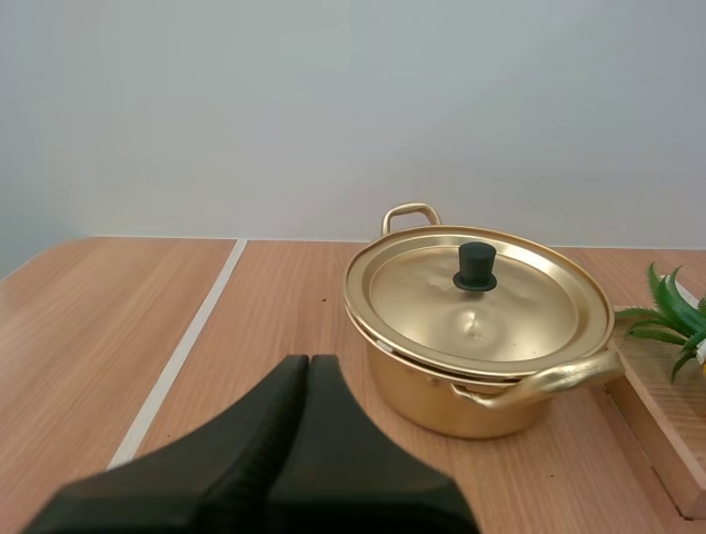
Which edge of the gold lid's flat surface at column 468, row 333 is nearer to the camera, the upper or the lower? Lower
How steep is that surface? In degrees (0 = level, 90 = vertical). 1 degree
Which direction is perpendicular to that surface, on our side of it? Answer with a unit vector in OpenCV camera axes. x=0.00, y=-0.85, z=-0.53
